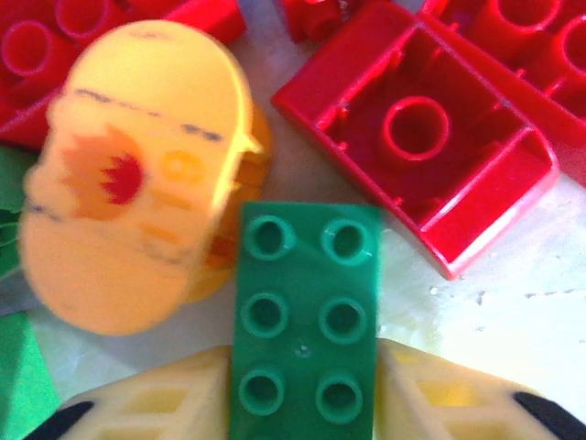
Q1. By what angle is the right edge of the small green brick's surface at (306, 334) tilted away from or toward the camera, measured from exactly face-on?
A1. 4 deg toward.

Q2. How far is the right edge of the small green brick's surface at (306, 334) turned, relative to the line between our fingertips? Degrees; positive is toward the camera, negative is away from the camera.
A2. 4

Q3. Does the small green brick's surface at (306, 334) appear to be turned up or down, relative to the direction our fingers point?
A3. Up.

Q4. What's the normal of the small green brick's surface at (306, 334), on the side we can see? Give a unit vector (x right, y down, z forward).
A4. (-0.10, 0.00, -1.00)

